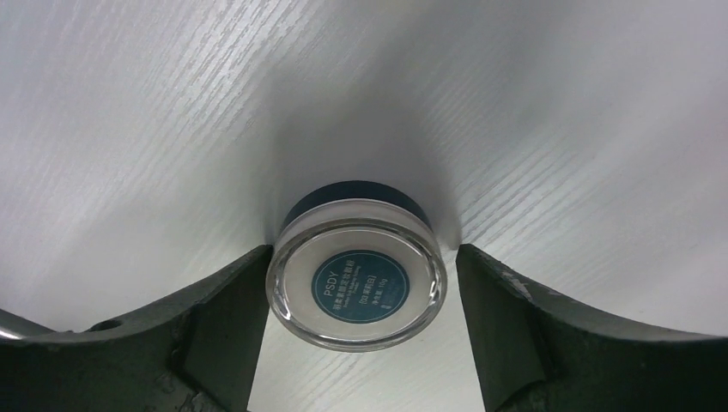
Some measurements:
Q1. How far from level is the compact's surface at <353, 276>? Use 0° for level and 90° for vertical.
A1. 1°.

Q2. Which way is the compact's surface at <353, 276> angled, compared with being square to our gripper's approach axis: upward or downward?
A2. Upward.

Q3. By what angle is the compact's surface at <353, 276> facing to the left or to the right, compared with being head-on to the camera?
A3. To the right by 1°.

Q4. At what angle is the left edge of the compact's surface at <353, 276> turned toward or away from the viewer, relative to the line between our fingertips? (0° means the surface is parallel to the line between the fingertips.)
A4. Toward the viewer by 3°.

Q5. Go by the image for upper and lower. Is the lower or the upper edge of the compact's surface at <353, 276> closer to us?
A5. The upper edge.

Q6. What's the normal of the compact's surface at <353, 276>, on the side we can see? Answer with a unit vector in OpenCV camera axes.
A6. [0.04, 0.48, -0.88]

